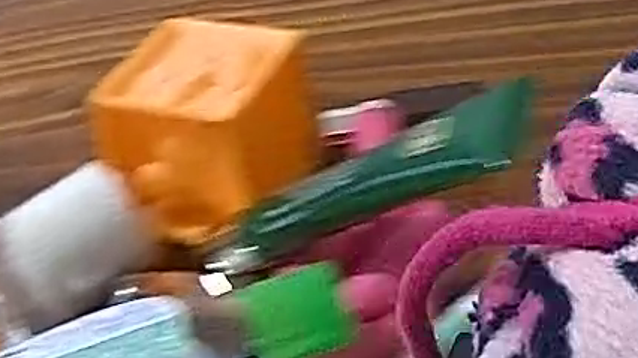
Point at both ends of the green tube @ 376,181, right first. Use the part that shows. 544,105 and 209,257
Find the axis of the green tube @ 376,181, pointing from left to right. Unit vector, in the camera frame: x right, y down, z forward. x=0.66, y=-0.32, z=-0.68
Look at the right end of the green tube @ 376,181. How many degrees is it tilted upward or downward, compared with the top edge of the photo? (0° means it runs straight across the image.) Up by 24°
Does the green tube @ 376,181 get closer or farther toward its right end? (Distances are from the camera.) Closer
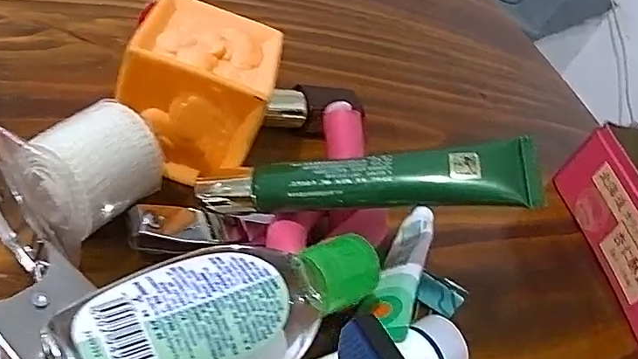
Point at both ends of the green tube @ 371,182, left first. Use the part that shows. 196,196 and 543,167
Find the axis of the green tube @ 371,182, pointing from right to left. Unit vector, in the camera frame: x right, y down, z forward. x=-0.97, y=0.08, z=0.21
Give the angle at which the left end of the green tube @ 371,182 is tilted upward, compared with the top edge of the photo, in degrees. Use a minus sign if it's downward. -5
